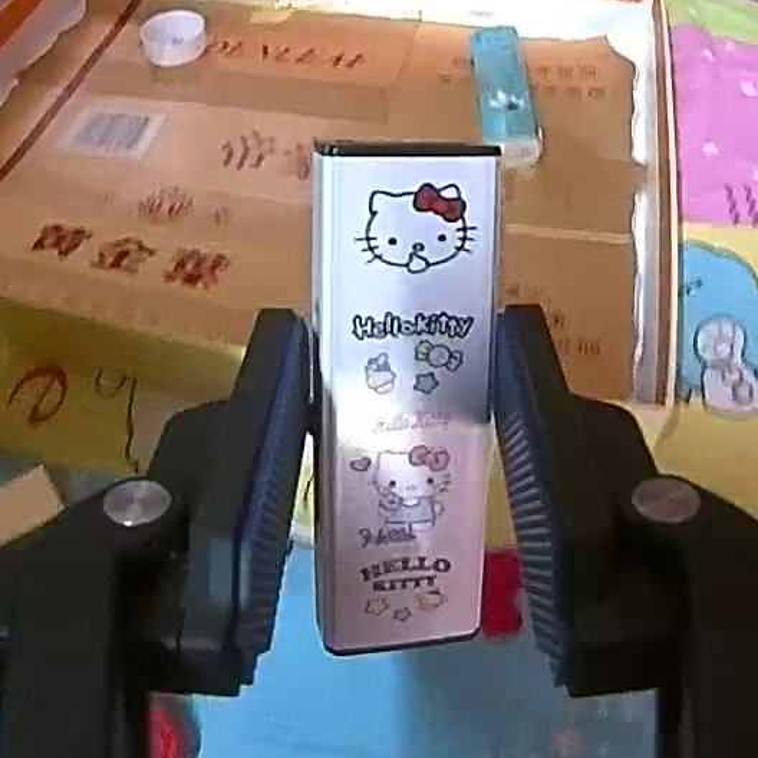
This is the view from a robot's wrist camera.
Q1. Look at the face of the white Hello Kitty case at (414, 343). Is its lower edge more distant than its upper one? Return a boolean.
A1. true

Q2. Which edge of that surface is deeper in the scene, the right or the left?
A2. right

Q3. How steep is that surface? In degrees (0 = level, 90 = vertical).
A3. 46°

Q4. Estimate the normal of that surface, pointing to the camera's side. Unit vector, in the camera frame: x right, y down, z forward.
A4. x=0.15, y=0.22, z=-0.96

